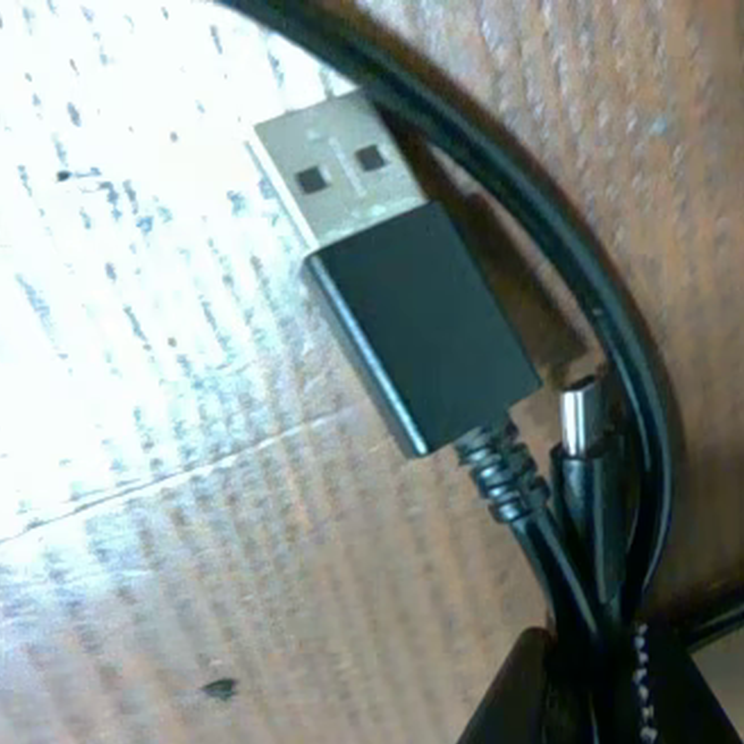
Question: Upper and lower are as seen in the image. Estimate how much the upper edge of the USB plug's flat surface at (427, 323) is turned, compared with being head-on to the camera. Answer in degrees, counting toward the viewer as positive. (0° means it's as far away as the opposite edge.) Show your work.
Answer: Normal (right, down, forward): [0.05, -0.03, -1.00]
Result: -5

